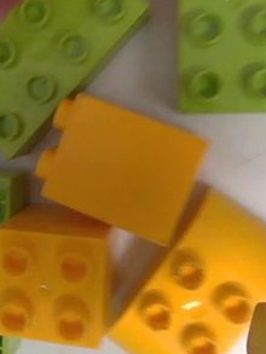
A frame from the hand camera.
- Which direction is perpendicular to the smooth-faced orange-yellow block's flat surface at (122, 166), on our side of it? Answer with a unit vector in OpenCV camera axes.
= (-0.05, 0.13, -0.99)
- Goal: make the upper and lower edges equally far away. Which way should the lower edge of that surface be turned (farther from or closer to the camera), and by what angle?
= turn it 6° closer to the camera
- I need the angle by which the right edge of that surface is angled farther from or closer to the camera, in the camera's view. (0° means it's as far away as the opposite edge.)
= 4° closer to the camera
